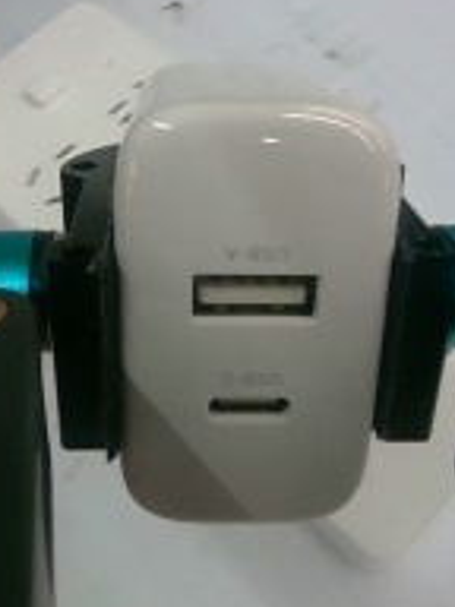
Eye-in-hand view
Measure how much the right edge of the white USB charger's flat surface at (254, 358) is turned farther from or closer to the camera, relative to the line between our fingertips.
closer to the camera by 1 degree
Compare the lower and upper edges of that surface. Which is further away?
the lower edge
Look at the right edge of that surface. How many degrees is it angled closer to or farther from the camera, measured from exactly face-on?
farther from the camera by 6 degrees
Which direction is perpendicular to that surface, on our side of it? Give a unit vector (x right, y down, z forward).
[0.06, 0.37, -0.93]
